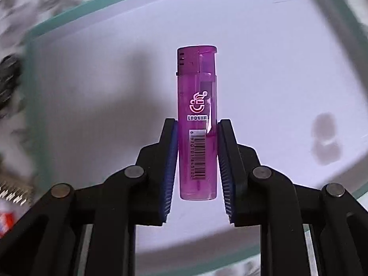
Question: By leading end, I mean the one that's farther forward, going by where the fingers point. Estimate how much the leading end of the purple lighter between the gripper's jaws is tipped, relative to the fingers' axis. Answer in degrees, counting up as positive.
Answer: 63

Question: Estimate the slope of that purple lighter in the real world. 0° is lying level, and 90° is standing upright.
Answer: 10°.

